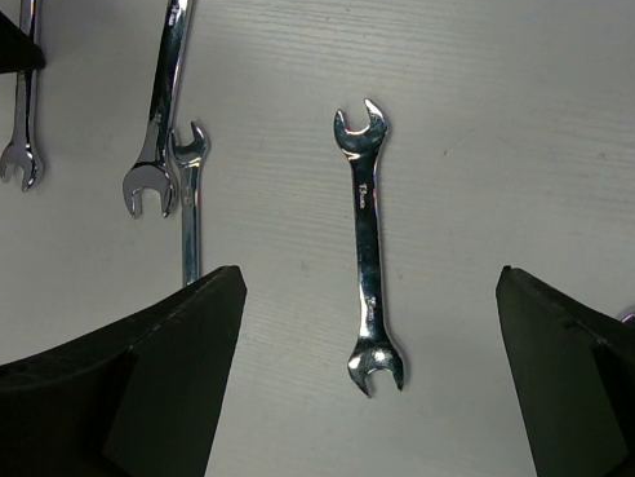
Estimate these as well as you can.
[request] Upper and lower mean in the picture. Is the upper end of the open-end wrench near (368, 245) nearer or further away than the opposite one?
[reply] Nearer
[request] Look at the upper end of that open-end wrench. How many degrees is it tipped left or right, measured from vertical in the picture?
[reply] 4 degrees left
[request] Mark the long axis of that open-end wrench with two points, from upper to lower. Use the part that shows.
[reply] (359, 100) and (377, 395)
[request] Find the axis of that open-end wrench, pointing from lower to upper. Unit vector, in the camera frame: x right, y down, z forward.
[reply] [-0.07, -0.99, -0.12]
